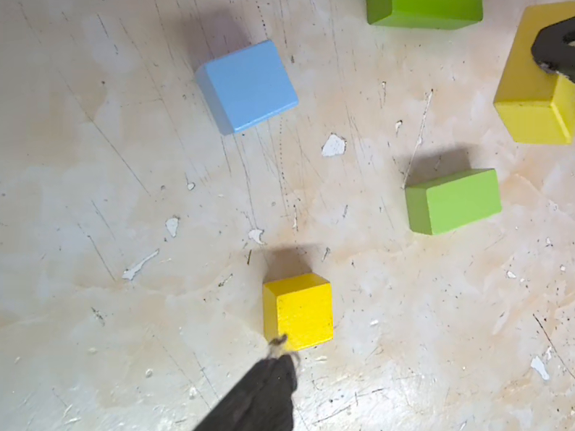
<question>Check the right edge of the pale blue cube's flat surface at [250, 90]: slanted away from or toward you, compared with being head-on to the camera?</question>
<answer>away</answer>
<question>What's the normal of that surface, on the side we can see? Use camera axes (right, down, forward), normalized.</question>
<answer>[0.26, 0.10, -0.96]</answer>
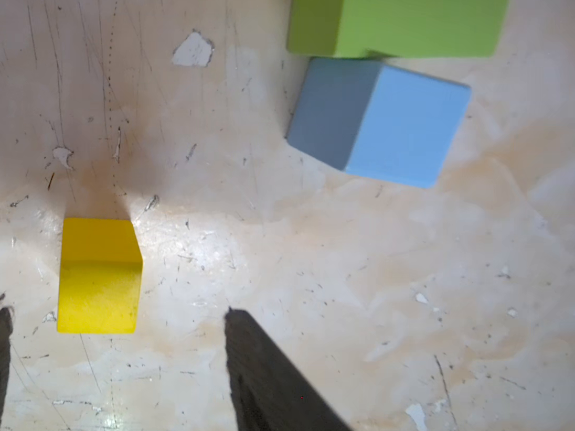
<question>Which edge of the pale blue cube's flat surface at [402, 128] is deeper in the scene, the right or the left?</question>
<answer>right</answer>
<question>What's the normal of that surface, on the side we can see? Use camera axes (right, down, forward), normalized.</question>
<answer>[0.48, 0.45, -0.75]</answer>
